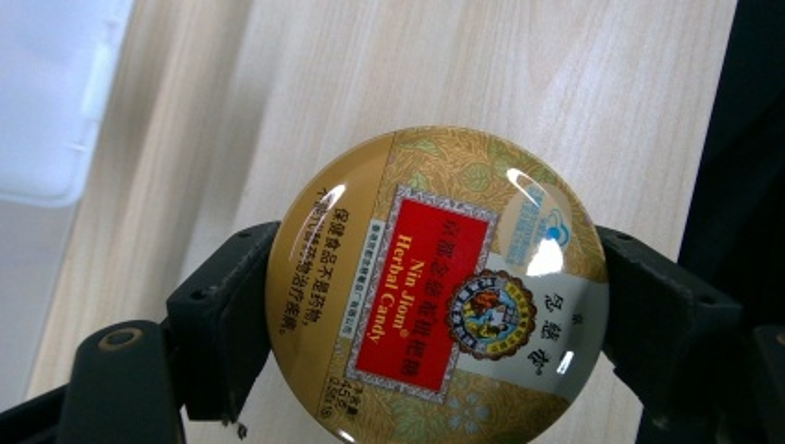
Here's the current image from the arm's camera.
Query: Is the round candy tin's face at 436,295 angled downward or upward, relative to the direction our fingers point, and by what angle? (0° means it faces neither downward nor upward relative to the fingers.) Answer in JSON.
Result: {"direction": "up", "degrees": 16}
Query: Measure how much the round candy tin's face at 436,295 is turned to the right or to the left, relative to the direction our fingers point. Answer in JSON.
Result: {"direction": "left", "degrees": 1}
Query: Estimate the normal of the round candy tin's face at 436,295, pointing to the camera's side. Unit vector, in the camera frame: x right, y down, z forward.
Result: (-0.01, 0.03, -1.00)
